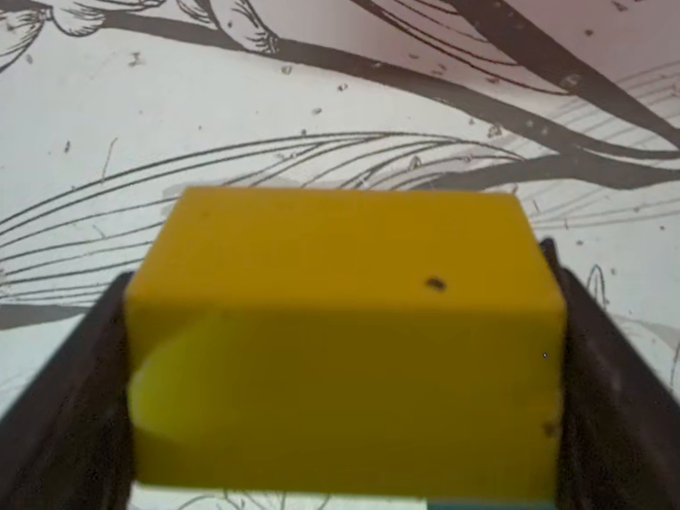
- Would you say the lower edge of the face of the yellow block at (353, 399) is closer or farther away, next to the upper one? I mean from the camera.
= farther away
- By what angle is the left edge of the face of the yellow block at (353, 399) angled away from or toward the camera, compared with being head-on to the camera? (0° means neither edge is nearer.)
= 3 deg away from the camera
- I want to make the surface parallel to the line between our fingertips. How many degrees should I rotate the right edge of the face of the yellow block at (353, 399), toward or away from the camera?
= turn it 3 deg away from the camera
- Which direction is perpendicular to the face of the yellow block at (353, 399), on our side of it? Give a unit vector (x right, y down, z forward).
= (-0.07, 0.46, -0.88)
